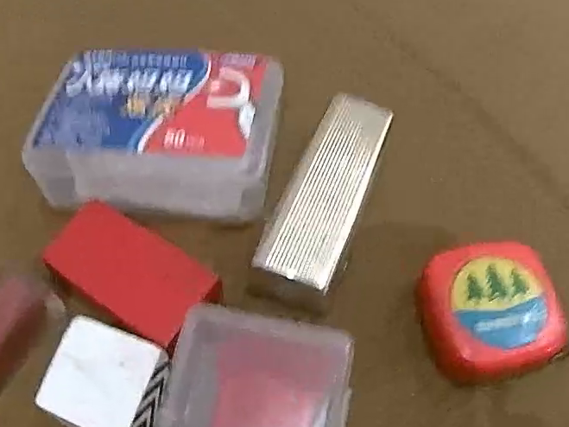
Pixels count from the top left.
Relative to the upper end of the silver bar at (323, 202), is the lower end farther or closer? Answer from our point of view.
closer

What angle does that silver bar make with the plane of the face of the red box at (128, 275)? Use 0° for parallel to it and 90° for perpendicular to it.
1 degree

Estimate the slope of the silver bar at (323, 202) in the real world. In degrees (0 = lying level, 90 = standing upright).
0 degrees

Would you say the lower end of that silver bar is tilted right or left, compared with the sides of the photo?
left

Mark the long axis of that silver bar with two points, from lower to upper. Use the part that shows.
(280, 304) and (369, 101)

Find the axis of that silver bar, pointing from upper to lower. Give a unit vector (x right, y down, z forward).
x=-0.36, y=0.77, z=-0.52

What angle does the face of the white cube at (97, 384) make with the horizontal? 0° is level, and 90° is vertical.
2 degrees

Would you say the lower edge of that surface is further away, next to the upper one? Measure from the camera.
no

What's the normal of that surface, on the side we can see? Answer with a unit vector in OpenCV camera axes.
x=0.00, y=-0.53, z=-0.85

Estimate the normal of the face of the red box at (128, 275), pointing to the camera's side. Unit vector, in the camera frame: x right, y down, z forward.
x=-0.02, y=-0.58, z=-0.81

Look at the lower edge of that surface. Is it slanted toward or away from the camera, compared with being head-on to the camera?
toward the camera

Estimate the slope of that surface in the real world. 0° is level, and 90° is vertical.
2 degrees

